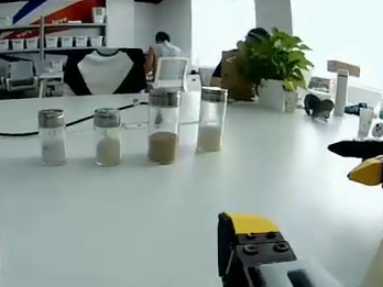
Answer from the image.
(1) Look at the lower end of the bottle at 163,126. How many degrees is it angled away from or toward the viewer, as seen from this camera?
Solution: 14 degrees away from the viewer.
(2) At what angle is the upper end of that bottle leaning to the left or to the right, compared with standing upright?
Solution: 2 degrees to the left.
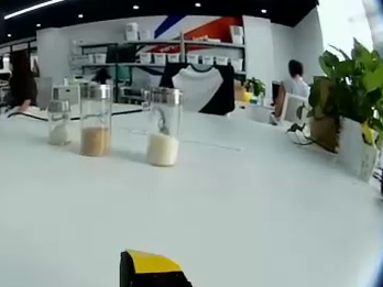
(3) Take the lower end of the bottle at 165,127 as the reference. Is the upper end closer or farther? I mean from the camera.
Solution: Closer.
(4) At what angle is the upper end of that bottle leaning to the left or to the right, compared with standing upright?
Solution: 1 degree to the right.
